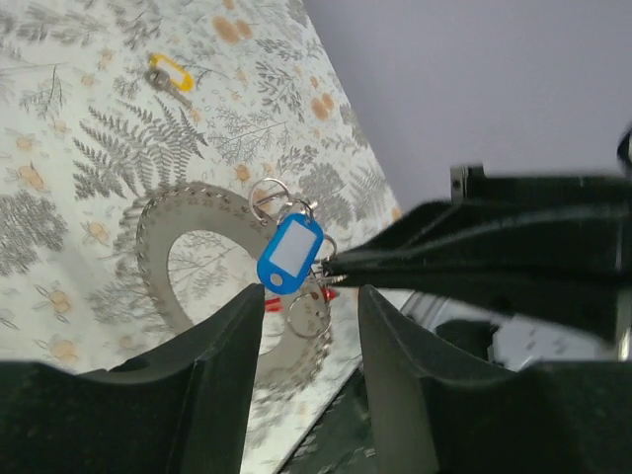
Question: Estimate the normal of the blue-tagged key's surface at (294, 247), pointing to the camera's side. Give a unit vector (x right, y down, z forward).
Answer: [0.50, -0.50, -0.70]

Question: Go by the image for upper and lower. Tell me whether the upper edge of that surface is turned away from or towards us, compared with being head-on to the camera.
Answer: away

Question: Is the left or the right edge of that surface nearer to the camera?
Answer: left

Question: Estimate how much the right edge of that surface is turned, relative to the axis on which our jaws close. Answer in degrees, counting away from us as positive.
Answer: 30

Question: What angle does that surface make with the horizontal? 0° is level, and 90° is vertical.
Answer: 18 degrees

